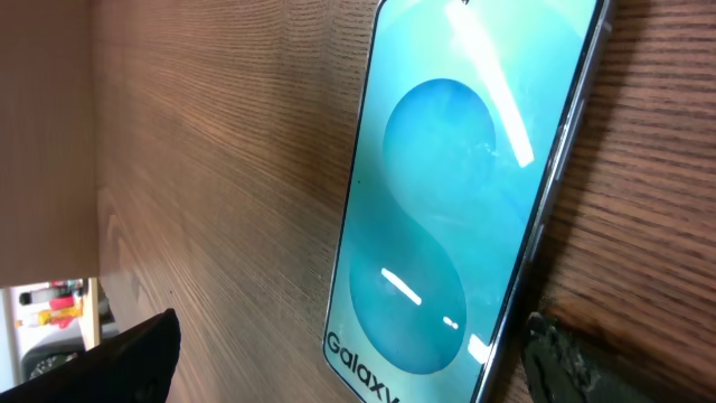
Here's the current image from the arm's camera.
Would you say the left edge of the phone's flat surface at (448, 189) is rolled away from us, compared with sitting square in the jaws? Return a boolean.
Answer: True
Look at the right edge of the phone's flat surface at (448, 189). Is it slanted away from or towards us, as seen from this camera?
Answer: Towards
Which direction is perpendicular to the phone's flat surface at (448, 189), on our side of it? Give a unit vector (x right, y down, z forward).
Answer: (-0.74, 0.08, -0.67)
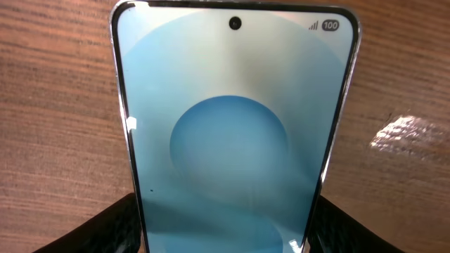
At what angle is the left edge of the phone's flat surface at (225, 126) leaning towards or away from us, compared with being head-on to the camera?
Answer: Towards by 1°
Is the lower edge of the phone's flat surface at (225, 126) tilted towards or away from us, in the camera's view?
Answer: Away
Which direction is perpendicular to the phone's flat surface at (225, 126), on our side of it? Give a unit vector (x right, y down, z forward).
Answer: (0.02, 0.36, -0.93)
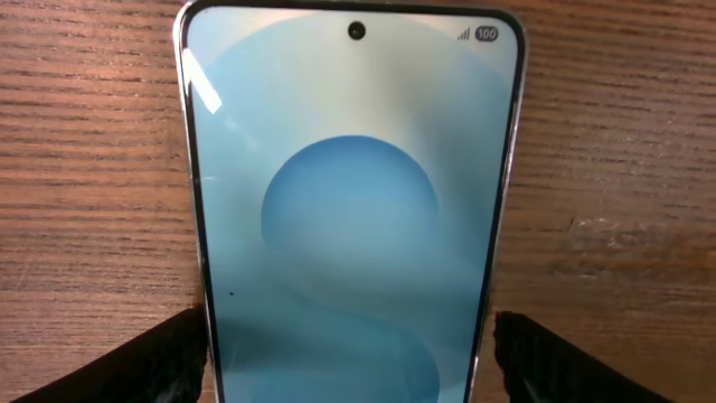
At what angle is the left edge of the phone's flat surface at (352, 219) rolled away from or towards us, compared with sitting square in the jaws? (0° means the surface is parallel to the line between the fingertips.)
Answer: Towards by 6°
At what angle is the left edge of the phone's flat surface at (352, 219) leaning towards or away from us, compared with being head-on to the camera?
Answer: Towards by 5°
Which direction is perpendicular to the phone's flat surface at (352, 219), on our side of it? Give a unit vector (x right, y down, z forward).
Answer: (0.10, 0.26, -0.96)
